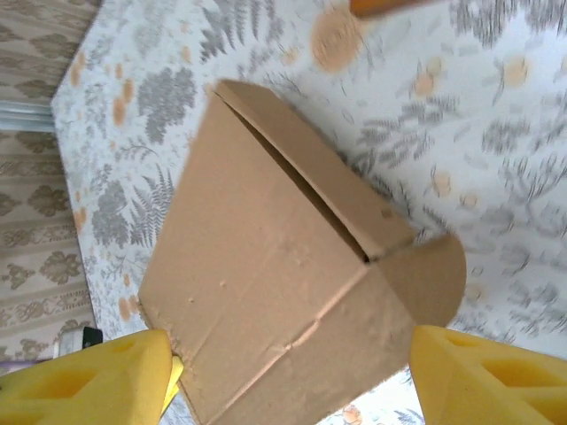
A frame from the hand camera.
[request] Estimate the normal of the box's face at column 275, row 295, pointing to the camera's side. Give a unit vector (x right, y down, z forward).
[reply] x=-0.70, y=0.16, z=-0.70
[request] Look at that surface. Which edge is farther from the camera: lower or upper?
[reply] The lower edge.
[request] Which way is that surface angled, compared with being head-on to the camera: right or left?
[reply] Left.
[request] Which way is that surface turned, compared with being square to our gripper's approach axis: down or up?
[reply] Up.
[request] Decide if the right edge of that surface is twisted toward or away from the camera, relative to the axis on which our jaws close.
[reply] Toward the camera.
